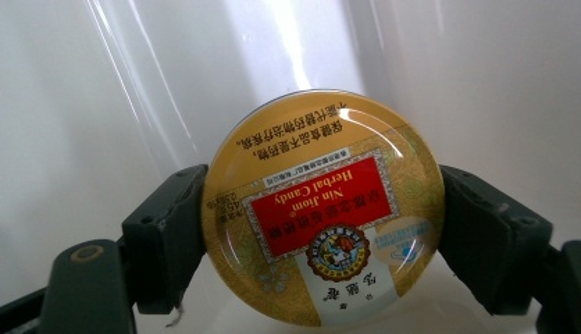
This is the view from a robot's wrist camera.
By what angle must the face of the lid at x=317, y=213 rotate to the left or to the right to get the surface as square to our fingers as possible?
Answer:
Turn it 2 degrees left.
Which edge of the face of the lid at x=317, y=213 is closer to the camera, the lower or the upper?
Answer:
Upper.
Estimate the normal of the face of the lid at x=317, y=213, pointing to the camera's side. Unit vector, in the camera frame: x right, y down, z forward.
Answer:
x=0.03, y=0.21, z=-0.98
